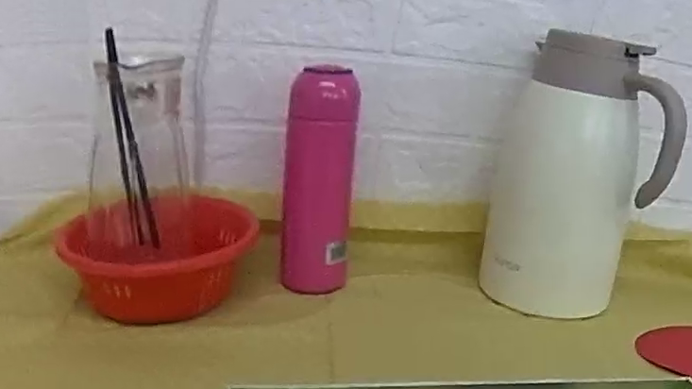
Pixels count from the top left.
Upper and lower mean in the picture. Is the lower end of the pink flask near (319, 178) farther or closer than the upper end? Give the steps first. Ends: lower (312, 293); upper (331, 65)
Axis, upper to lower (right, down, forward): x=-0.07, y=0.97, z=0.25
Result: Farther.
